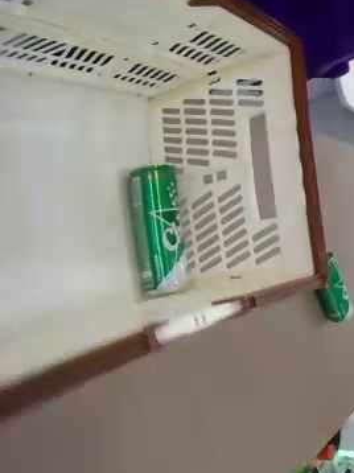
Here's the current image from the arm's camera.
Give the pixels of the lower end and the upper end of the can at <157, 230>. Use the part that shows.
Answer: <167, 293> and <149, 166>
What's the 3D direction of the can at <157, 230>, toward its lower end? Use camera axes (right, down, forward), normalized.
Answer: [0.17, 0.98, -0.06]
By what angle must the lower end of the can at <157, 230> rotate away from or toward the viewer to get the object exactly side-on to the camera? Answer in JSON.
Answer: {"turn": "away", "degrees": 5}
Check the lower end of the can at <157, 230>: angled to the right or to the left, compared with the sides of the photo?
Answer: Right
